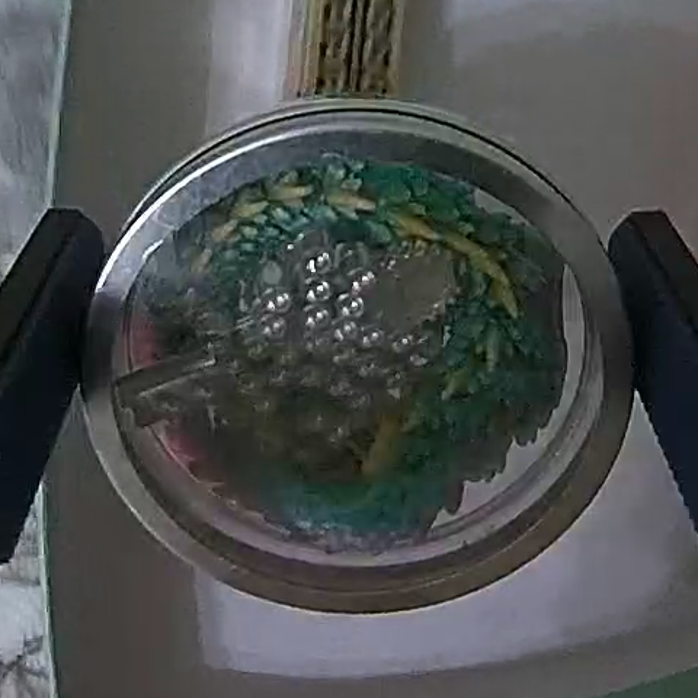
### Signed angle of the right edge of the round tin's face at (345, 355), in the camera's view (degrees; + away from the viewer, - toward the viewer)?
-7

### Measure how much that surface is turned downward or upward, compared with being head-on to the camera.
Down by 15°

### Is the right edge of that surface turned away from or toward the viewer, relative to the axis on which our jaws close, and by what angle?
Toward by 7°

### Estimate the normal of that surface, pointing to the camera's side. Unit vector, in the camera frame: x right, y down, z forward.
(-0.11, 0.25, -0.96)

